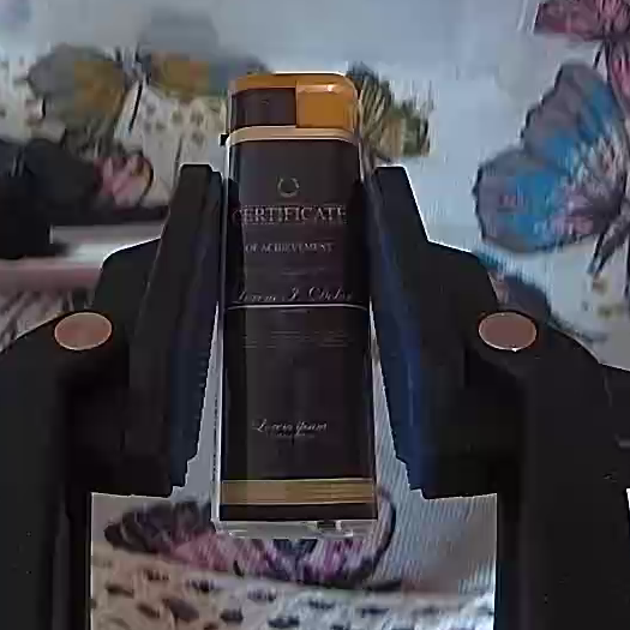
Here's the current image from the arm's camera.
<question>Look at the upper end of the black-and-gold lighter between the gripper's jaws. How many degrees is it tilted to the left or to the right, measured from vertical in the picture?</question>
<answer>1° right</answer>
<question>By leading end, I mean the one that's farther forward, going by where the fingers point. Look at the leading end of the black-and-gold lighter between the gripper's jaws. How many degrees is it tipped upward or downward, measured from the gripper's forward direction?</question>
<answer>33° up</answer>
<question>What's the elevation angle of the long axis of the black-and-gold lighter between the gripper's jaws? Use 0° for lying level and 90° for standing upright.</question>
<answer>7°</answer>
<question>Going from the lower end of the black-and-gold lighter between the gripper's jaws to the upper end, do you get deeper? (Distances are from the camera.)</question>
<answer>yes</answer>
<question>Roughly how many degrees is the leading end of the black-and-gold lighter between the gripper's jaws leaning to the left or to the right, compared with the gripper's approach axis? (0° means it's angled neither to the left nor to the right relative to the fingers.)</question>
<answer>1° right</answer>
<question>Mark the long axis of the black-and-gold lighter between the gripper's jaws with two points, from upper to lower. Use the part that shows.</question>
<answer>(x=301, y=73) and (x=293, y=534)</answer>
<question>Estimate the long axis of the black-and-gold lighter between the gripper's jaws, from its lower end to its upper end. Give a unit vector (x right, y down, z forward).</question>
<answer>(0.00, -0.95, 0.32)</answer>
